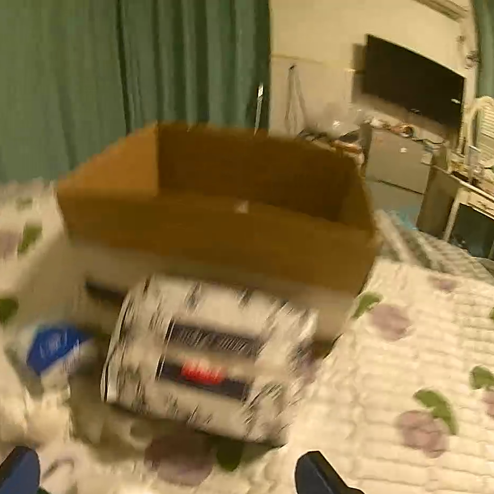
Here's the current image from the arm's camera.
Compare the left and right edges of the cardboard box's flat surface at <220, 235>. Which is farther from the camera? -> the left edge
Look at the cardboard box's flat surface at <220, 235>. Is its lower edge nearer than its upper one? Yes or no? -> no
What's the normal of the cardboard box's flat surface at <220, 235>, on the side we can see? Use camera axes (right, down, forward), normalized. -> (-0.17, 0.51, -0.85)
